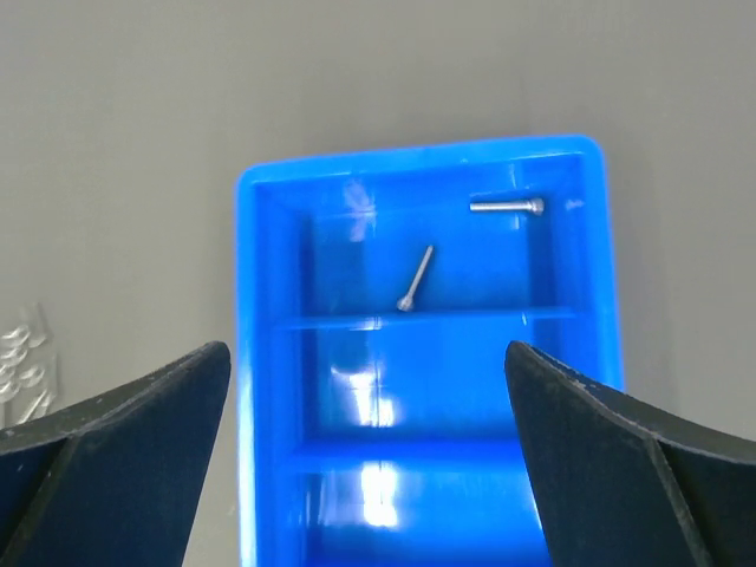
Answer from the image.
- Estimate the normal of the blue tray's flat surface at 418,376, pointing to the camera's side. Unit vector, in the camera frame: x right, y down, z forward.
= [-0.15, -0.09, -0.99]
